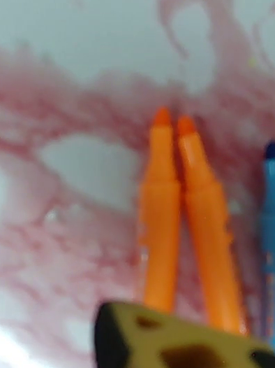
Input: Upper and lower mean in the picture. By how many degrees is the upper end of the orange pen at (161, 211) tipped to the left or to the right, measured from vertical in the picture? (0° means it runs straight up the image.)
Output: 0 degrees
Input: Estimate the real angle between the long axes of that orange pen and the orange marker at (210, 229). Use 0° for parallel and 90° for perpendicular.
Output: 13 degrees
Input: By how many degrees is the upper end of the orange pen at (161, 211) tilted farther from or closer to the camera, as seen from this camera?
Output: closer by 3 degrees
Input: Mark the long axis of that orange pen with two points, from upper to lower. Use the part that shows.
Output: (157, 108) and (158, 312)
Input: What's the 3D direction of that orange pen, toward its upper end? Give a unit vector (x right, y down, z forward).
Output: [-0.04, -1.00, 0.00]
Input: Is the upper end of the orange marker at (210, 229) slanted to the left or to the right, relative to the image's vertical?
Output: left
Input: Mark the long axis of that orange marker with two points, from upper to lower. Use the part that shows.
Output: (182, 116) and (228, 340)
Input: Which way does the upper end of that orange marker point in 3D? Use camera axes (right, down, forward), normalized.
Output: [-0.26, -0.97, -0.03]
